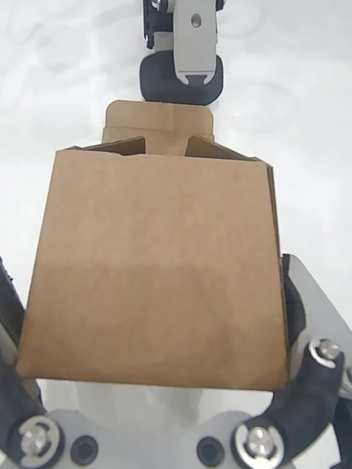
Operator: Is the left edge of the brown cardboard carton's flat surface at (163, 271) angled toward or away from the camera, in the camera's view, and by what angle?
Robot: Toward the camera by 2 deg.
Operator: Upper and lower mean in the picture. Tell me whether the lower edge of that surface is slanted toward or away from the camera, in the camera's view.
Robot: Toward the camera.
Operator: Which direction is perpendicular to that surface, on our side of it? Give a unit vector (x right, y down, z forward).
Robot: (0.08, -0.43, -0.90)
